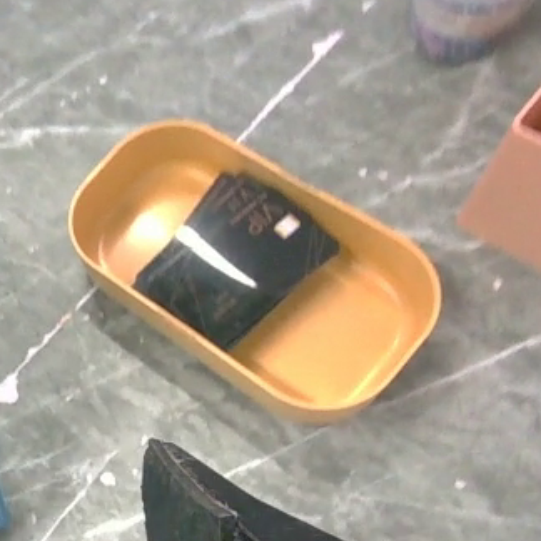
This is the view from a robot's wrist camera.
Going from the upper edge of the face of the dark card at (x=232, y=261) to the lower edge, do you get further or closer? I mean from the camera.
closer

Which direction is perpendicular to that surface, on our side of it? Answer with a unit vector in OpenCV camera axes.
x=0.03, y=-0.43, z=-0.90

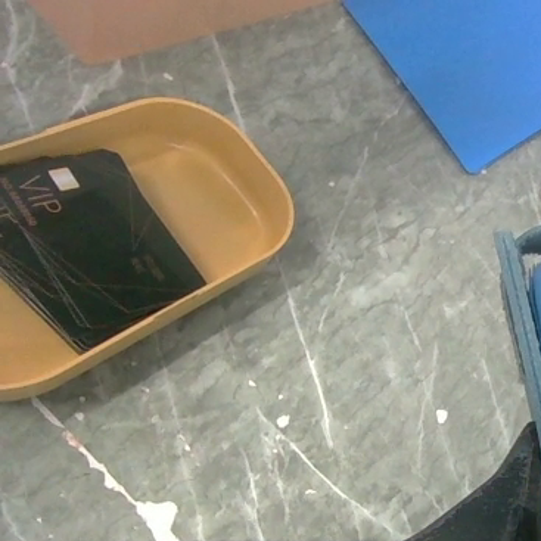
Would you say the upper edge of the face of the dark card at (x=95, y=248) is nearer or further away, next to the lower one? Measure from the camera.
further away

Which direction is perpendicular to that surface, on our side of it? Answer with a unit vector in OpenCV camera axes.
x=0.25, y=-0.32, z=-0.91

